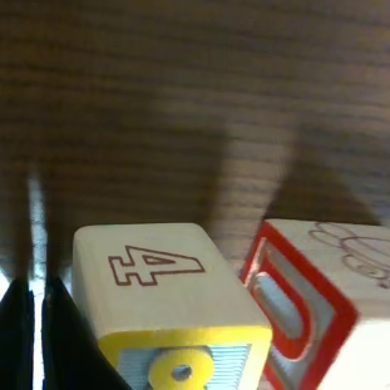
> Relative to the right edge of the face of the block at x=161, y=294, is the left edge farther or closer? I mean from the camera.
closer
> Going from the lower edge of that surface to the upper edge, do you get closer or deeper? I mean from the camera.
deeper
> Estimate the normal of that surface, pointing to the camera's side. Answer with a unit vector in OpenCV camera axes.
(0.17, -0.86, -0.47)
